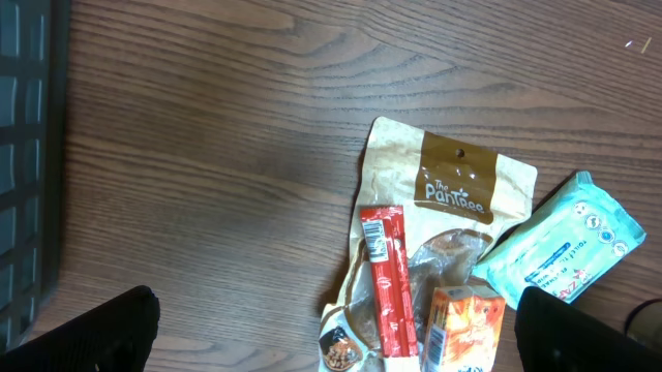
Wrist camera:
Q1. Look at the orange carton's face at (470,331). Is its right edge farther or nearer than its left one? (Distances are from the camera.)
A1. Farther

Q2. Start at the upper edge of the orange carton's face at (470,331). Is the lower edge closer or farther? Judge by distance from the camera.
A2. Farther

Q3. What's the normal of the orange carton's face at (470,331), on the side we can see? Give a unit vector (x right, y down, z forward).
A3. x=0.19, y=0.16, z=-0.97

